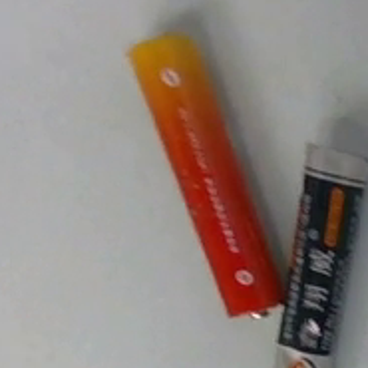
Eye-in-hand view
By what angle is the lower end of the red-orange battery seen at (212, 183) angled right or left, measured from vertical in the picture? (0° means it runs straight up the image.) 19 degrees right.
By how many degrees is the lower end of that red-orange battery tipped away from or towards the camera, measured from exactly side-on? 8 degrees towards the camera.
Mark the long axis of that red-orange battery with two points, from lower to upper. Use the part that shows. (258, 312) and (160, 35)
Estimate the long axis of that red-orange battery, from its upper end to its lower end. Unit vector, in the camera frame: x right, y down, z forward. (0.26, 0.95, -0.14)
